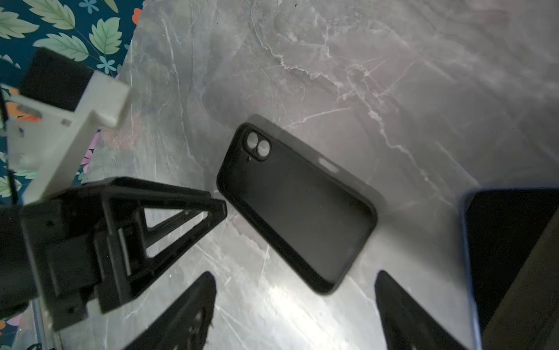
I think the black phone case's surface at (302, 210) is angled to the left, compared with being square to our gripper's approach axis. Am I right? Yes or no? yes
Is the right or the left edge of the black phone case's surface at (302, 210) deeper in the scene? the left edge
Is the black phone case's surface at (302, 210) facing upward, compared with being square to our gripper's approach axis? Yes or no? yes
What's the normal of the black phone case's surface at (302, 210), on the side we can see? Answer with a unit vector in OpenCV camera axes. x=-0.52, y=-0.13, z=-0.84
